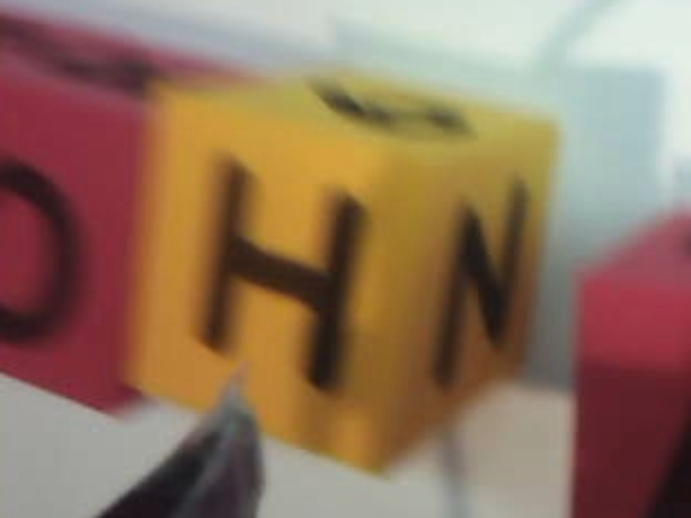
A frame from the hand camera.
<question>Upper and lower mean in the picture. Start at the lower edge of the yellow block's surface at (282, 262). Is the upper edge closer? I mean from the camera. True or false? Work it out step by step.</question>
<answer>Normal (right, down, forward): x=-0.55, y=0.22, z=-0.80
Result: true</answer>
